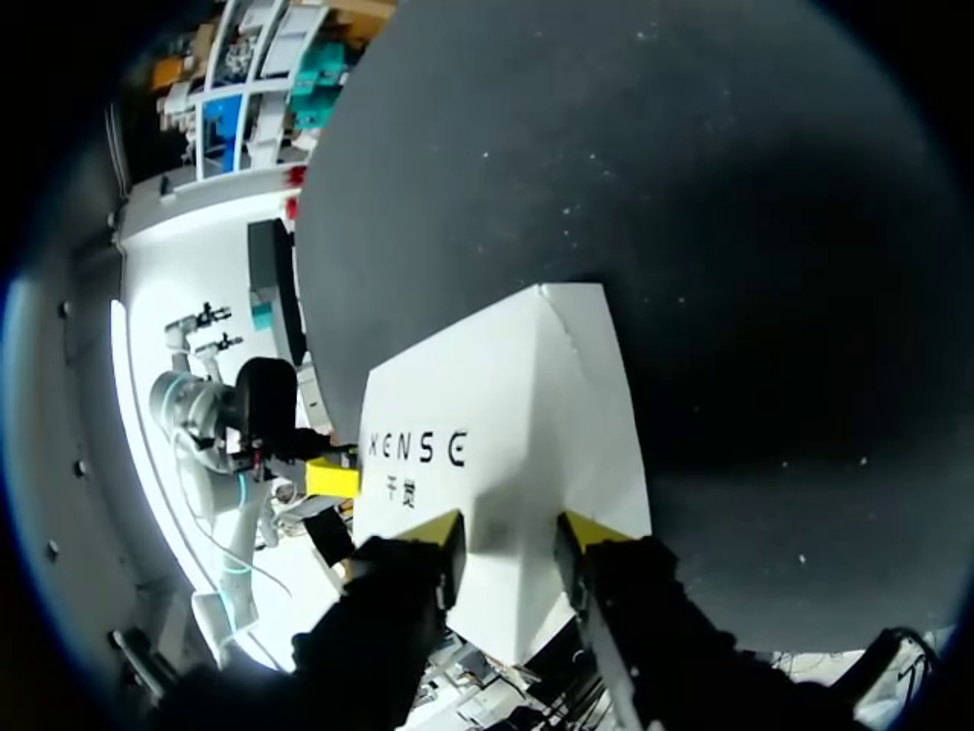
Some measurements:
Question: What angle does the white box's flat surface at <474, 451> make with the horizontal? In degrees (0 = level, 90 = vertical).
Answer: 28 deg

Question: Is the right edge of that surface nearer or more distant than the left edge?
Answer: nearer

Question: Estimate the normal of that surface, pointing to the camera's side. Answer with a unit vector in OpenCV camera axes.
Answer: (-0.76, -0.25, -0.60)

